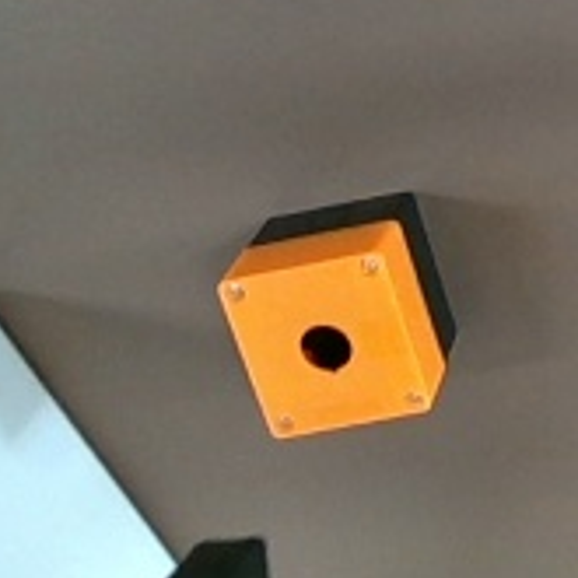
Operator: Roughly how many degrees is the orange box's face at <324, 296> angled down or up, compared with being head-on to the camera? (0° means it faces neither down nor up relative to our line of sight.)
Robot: Down by 29°
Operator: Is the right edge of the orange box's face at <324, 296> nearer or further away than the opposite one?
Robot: Nearer
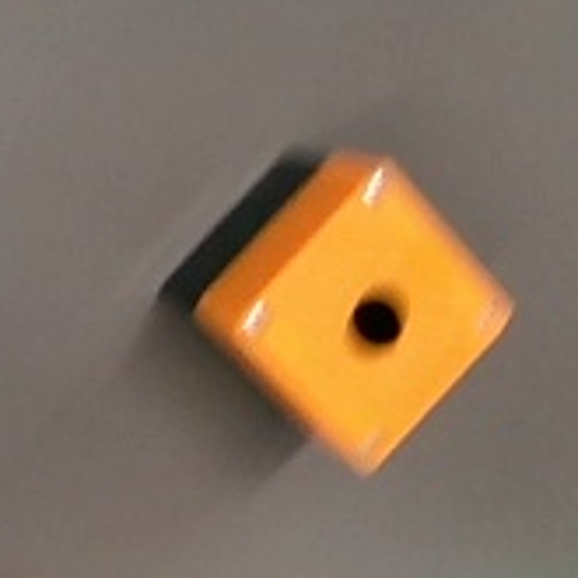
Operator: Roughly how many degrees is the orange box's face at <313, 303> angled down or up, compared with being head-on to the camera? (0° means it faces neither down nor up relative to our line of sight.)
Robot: Down by 14°
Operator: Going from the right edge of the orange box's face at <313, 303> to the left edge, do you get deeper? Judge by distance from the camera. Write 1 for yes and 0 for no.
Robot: 0
